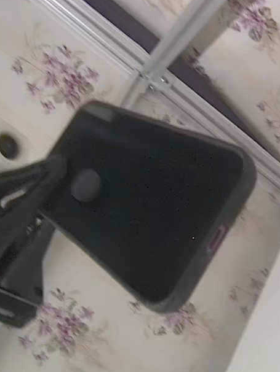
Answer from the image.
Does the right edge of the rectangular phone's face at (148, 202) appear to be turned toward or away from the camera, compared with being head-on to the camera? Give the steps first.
Normal (right, down, forward): (-0.64, -0.47, -0.61)
Result: Toward
